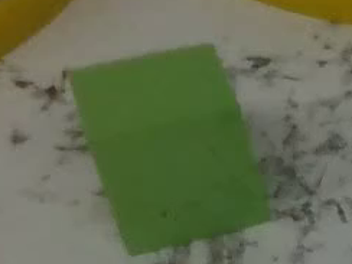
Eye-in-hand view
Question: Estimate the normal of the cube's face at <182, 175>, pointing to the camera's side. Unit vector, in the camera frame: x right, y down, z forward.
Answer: (0.11, 0.49, -0.87)

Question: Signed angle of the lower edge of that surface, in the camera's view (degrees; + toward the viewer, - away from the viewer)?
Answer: -31

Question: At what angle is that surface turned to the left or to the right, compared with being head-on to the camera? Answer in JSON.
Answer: {"direction": "right", "degrees": 8}

